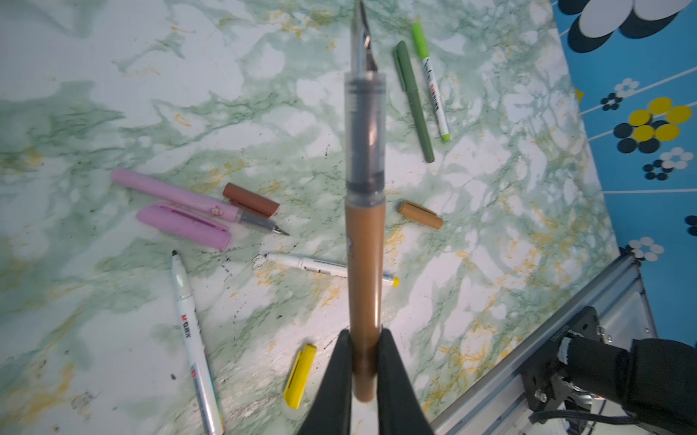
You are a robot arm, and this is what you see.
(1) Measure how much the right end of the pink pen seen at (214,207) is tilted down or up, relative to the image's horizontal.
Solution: down by 19 deg
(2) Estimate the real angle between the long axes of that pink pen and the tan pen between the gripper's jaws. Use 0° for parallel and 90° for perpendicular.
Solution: 62 deg
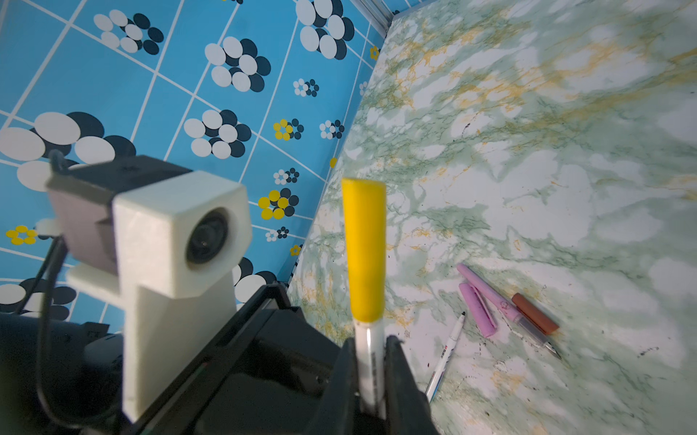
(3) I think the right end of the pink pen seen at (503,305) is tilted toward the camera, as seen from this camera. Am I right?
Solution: yes
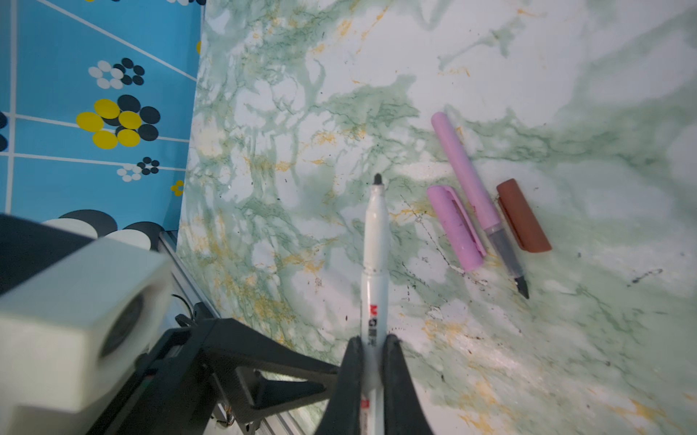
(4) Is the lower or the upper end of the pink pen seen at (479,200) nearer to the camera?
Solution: lower
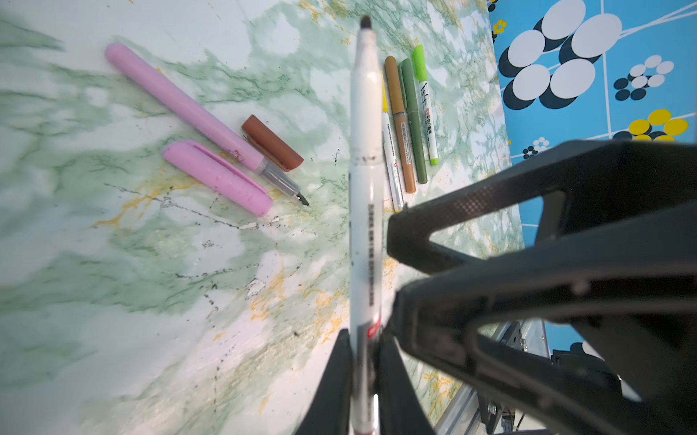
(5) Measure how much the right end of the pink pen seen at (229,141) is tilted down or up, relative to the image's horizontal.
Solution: down by 37 deg
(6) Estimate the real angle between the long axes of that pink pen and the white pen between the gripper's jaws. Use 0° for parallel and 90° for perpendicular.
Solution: 49 deg
